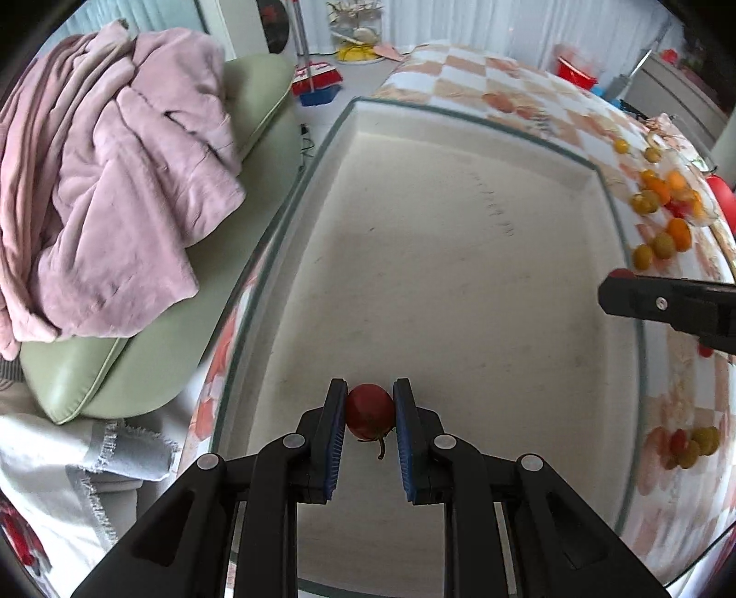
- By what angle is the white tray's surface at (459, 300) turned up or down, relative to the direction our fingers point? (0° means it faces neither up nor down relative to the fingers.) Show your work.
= Normal (right, down, forward): x=-0.02, y=-0.39, z=-0.92
Fingers: x=0.00, y=-0.21, z=0.98
Result: 35 degrees up
